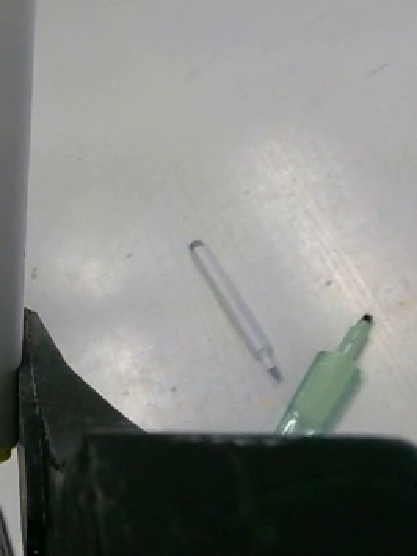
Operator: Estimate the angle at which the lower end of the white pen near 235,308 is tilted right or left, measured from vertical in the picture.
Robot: right by 32°
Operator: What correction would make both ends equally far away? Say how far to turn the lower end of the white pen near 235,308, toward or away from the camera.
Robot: turn it away from the camera by 16°
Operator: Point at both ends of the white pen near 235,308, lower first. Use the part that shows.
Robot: 280,379 and 192,241
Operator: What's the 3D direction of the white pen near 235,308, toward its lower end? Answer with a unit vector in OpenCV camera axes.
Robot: x=0.48, y=0.81, z=-0.34
